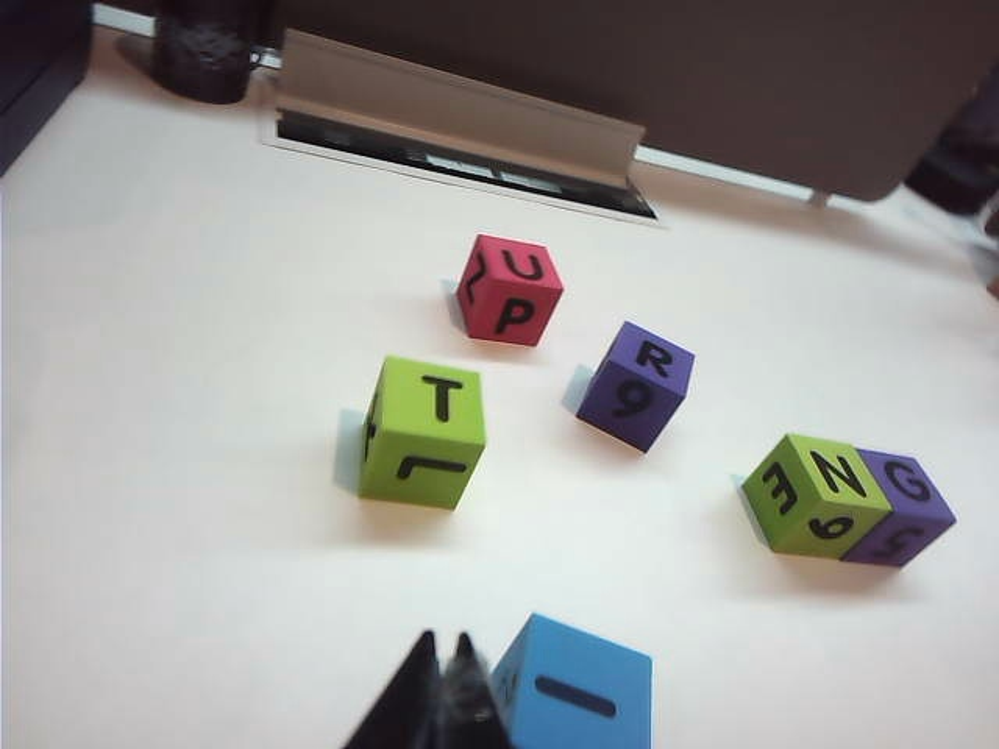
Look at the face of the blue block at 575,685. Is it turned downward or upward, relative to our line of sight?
up

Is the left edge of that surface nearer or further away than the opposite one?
nearer

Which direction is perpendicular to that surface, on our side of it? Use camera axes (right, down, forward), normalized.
[0.31, -0.73, -0.61]

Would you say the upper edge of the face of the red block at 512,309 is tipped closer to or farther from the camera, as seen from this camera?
closer

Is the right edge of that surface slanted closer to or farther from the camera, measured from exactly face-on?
farther

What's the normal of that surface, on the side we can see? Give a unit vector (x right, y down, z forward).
[0.20, 0.67, -0.71]

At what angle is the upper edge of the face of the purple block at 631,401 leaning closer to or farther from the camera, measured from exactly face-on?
34° closer

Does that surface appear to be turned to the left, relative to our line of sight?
yes

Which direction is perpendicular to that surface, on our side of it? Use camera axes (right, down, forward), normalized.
[-0.32, 0.51, -0.79]

